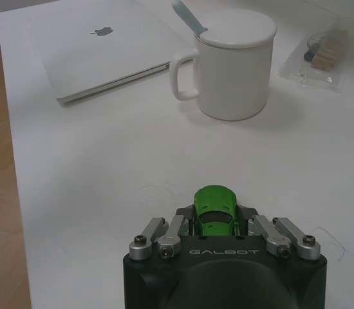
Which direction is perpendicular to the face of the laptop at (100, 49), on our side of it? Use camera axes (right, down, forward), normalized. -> [-0.12, -0.63, -0.77]
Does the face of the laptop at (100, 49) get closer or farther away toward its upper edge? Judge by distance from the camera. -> Farther away
